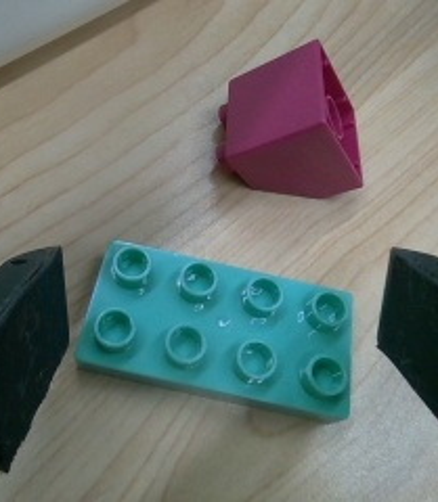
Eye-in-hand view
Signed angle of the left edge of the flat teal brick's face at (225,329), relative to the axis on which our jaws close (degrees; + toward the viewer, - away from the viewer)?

6

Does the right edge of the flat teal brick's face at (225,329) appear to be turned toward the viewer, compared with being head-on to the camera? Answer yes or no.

no

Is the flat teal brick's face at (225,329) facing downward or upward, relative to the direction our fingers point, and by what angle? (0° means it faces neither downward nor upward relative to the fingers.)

upward by 40°

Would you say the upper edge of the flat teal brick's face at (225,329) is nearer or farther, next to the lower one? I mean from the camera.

farther

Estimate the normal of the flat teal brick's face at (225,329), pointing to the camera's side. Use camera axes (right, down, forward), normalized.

x=0.18, y=-0.38, z=-0.91

